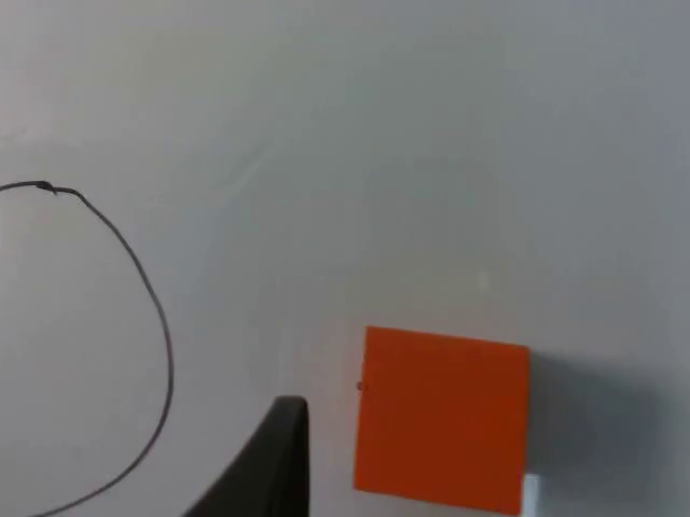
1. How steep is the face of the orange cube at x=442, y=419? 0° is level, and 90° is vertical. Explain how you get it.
Normal (right, down, forward): [-0.13, -0.20, -0.97]
Up: [-0.13, -0.20, -0.97]
Result: 1°
